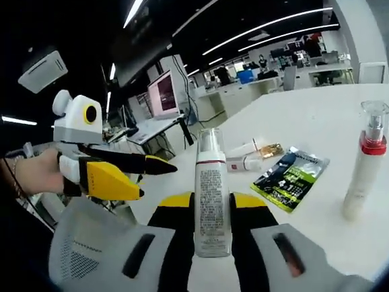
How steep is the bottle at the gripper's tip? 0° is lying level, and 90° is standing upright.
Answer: 30 deg
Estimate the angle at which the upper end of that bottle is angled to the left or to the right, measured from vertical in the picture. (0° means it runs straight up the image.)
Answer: 2 deg left
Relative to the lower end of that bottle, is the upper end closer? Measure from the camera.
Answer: no
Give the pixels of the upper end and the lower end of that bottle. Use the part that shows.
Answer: column 208, row 128 and column 213, row 257
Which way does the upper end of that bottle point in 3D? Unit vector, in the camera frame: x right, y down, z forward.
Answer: [0.04, -0.83, 0.56]
